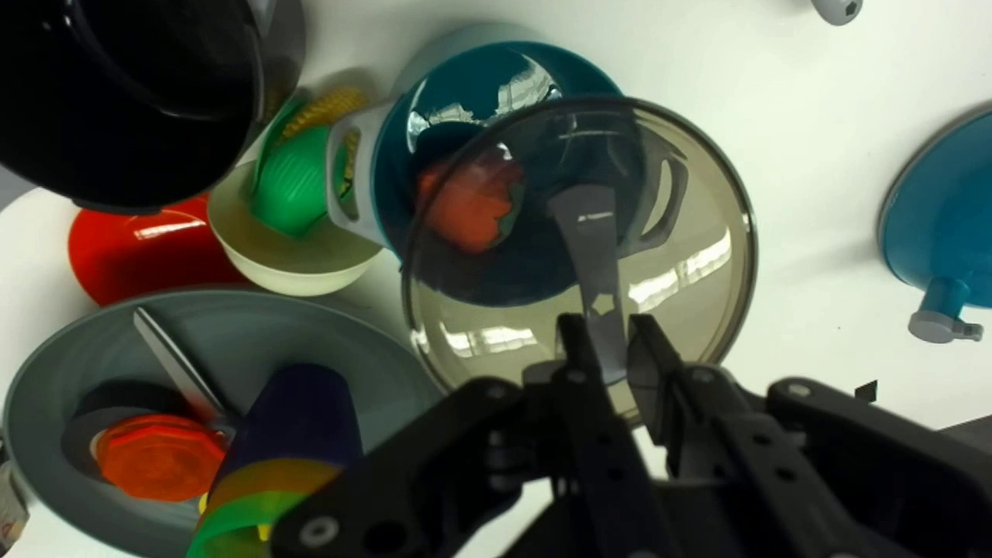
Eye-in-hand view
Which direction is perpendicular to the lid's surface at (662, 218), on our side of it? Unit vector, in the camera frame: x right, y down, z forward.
x=0.11, y=0.32, z=-0.94

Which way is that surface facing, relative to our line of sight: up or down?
down

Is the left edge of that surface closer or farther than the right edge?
closer

